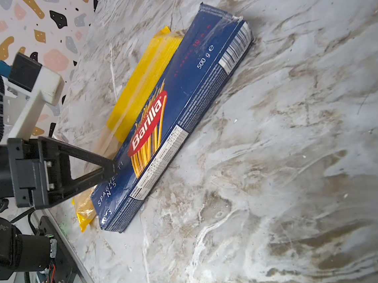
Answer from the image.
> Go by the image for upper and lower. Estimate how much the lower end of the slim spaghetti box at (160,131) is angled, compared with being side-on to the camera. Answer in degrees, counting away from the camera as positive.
7
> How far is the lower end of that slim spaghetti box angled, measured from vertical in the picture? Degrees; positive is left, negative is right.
32
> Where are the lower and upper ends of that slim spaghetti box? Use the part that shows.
(99,227) and (234,11)
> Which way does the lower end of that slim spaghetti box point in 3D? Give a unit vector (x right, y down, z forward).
x=-0.59, y=0.80, z=0.06
